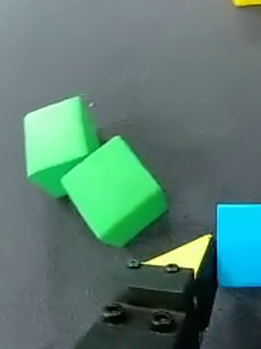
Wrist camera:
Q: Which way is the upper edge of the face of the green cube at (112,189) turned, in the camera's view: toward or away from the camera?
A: Away.
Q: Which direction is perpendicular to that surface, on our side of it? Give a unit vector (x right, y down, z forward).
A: (-0.21, -0.32, -0.92)
